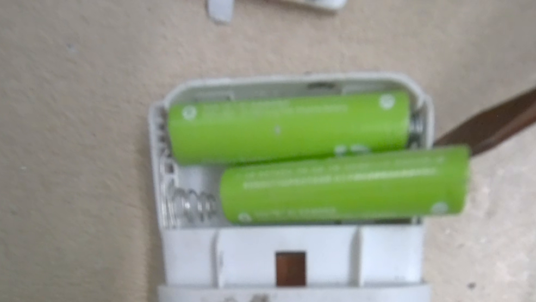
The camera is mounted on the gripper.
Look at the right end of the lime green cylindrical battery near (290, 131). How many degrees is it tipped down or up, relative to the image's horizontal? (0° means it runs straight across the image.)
Up by 4 degrees.

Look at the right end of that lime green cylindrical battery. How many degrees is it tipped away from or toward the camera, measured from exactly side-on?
Toward by 2 degrees.

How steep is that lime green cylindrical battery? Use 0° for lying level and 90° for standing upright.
1 degree.

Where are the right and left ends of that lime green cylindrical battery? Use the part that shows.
(411, 122) and (170, 140)

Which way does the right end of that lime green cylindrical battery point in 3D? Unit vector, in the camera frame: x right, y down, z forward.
(0.99, -0.08, -0.09)

